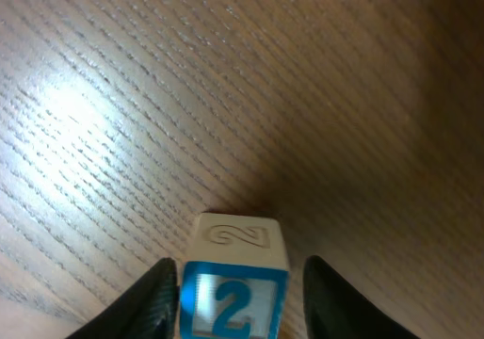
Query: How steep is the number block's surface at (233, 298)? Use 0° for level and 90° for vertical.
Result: 5°.
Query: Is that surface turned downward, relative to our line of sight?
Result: Yes.
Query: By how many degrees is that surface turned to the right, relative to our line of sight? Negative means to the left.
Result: 0
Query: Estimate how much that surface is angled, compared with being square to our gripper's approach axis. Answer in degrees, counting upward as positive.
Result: 12
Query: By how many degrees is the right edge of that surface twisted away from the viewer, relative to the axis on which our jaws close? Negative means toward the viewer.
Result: 1
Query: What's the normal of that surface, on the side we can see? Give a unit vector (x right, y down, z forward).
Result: x=0.03, y=0.22, z=-0.97
